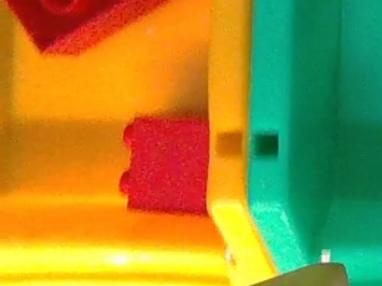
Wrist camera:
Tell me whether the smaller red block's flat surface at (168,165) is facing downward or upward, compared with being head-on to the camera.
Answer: Downward.
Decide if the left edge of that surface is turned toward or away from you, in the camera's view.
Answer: Away from me.
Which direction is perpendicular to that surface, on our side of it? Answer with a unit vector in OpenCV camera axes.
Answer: [-0.41, 0.10, -0.91]
